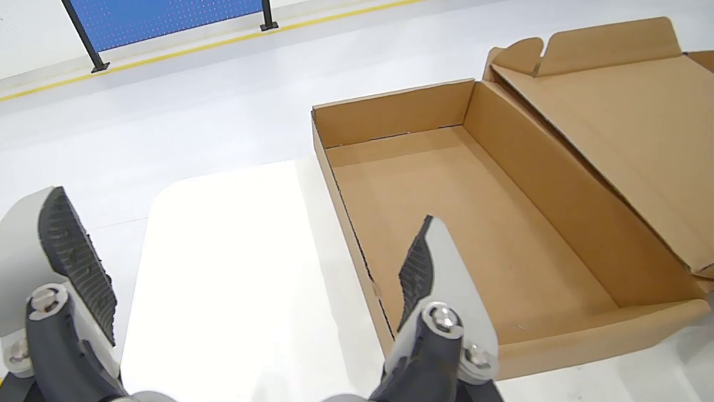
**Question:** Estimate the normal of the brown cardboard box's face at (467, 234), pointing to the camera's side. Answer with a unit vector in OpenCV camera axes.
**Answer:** [0.07, -0.68, -0.73]

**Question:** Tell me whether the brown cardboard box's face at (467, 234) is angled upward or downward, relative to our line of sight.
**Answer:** Up

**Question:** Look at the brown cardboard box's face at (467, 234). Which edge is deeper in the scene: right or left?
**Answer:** Right

